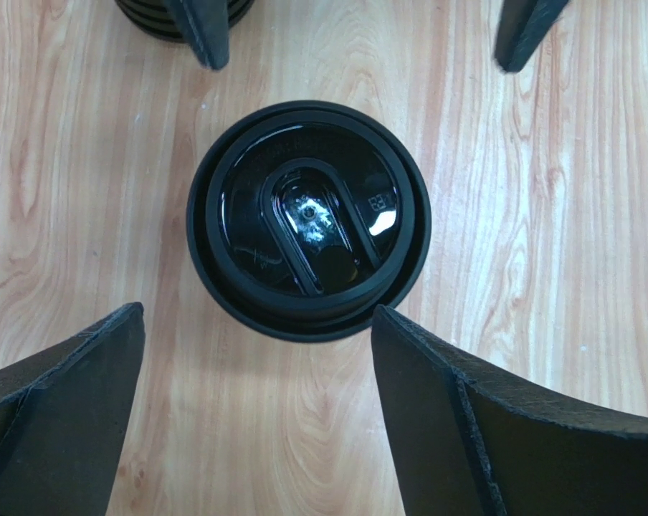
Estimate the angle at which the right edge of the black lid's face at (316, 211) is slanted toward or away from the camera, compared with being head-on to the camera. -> 3° away from the camera.
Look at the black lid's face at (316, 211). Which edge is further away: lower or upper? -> The upper edge.
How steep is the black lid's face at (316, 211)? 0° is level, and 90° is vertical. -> 2°.
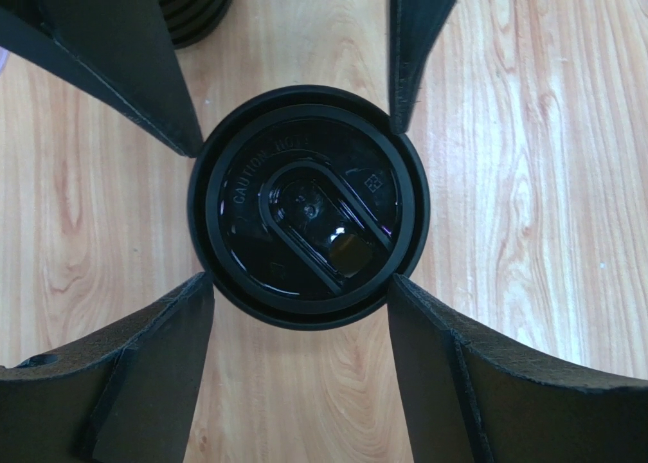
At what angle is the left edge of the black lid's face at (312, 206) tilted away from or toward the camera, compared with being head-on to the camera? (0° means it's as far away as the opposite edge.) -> 2° away from the camera.
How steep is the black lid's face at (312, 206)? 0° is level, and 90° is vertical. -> 8°.
